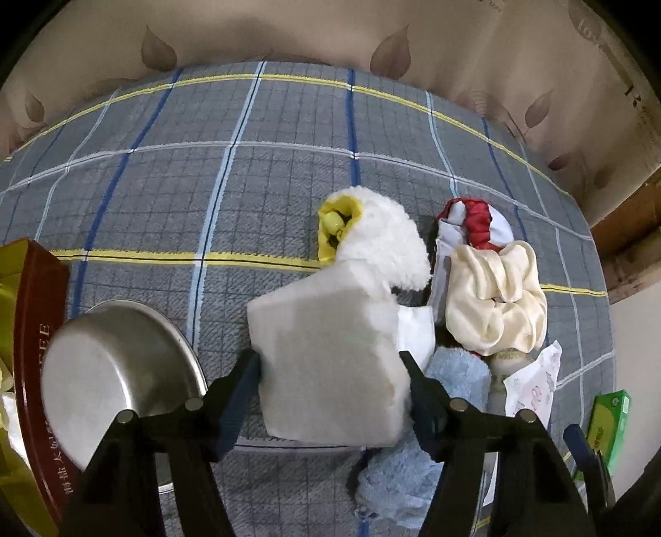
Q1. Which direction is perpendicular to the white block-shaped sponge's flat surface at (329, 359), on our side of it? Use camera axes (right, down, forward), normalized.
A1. [-0.49, -0.11, -0.86]

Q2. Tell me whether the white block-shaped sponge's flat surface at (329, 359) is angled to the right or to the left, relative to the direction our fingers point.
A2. To the left

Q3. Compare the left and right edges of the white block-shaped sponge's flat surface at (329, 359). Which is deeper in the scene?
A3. The left edge

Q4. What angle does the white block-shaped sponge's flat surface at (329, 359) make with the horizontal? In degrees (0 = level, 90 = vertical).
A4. 44 deg

